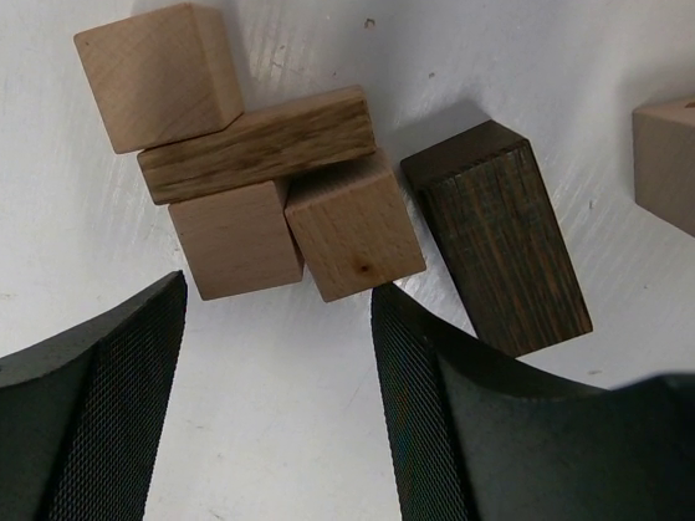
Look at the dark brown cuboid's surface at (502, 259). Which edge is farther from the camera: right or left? the right edge
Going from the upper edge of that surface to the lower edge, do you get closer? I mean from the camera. no
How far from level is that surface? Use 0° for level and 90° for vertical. 4°
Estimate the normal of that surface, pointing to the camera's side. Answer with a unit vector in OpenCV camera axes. [0.07, 0.39, -0.92]
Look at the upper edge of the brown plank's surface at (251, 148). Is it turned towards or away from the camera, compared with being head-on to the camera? towards the camera
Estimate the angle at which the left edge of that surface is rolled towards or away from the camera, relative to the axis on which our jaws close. away from the camera by 3°
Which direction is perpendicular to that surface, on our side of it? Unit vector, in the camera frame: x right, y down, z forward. [0.04, 0.39, -0.92]
